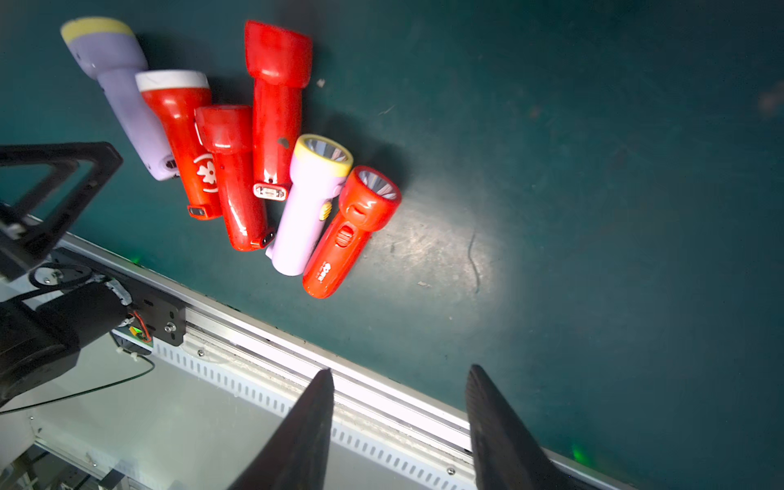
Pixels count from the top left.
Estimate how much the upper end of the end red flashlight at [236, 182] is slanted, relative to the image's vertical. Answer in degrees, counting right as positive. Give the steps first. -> Ends: upper [220, 105]; lower [250, 250]
Result: -12
